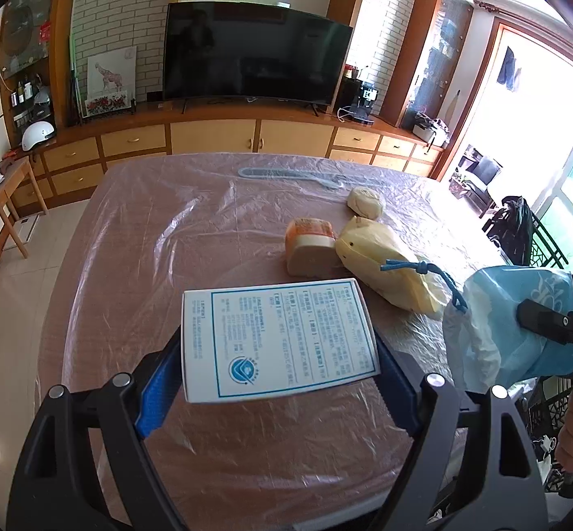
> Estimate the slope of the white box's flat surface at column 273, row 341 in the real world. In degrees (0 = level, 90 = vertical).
8°
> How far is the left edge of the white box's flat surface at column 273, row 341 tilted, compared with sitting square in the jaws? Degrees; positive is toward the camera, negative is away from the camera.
7
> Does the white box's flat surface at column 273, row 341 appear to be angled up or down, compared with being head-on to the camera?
up
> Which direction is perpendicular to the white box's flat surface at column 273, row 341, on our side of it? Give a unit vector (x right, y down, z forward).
(0.17, -0.52, -0.84)
